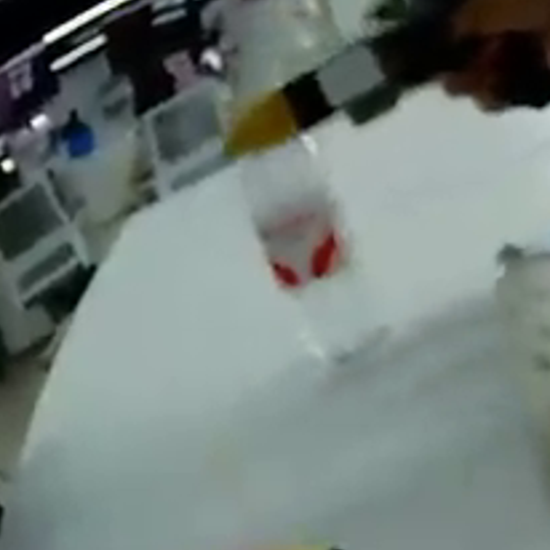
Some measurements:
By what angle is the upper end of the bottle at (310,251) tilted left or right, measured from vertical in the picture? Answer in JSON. {"direction": "left", "degrees": 21}
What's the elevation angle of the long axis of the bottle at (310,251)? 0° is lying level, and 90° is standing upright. 87°.
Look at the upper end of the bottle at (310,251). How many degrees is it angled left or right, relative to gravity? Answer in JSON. {"direction": "right", "degrees": 1}
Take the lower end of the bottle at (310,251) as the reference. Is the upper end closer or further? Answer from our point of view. Closer.
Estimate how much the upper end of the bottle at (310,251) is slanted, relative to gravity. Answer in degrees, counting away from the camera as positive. 3
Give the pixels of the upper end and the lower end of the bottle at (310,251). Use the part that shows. (272,146) and (353,354)
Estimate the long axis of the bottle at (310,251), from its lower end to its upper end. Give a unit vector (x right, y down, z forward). (-0.40, -0.86, -0.31)
